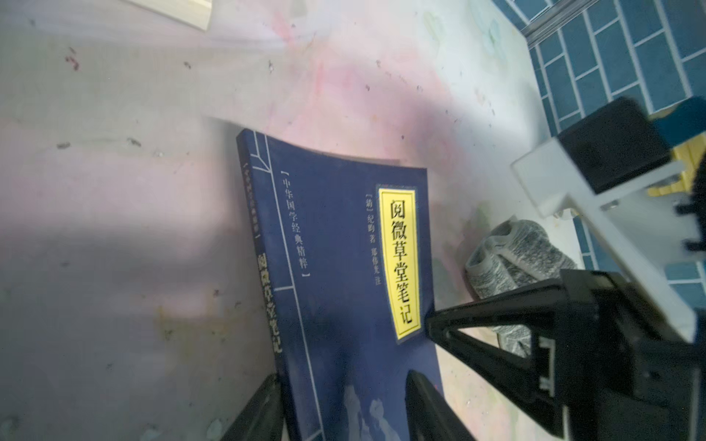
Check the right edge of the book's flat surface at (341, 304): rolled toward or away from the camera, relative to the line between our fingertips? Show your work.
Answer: Normal (right, down, forward): [0.67, -0.24, -0.70]
Line between the fingertips: [1.00, 0.00, 0.03]
Result: away from the camera
